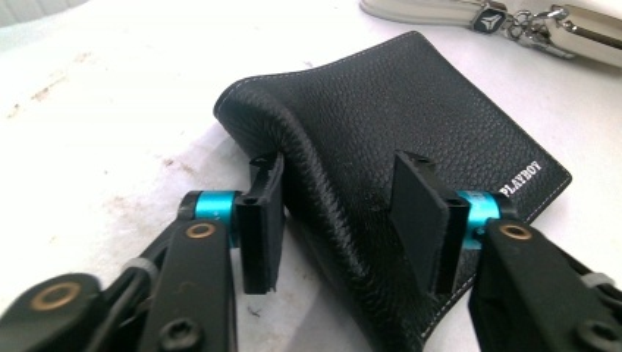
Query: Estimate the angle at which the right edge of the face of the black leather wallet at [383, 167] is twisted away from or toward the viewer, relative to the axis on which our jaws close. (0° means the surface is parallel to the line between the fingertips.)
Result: Away by 13 degrees
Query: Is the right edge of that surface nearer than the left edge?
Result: No
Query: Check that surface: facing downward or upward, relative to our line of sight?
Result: Up
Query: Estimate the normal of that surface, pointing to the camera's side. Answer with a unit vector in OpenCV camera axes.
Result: (0.23, -0.47, -0.85)
